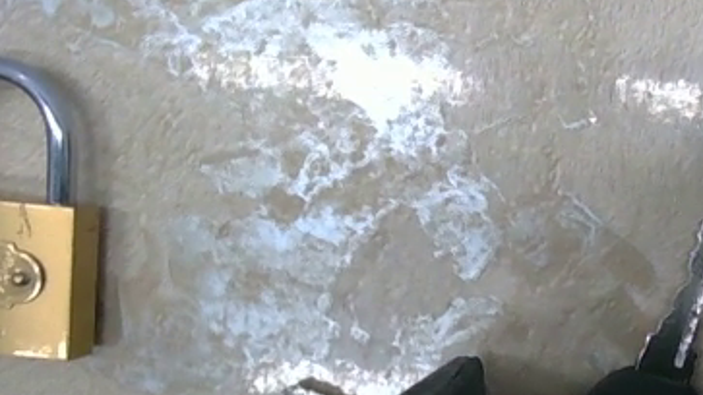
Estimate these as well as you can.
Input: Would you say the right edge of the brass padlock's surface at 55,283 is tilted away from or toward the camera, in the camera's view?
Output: toward the camera
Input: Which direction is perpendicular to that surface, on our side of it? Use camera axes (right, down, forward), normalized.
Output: x=-0.25, y=0.03, z=-0.97
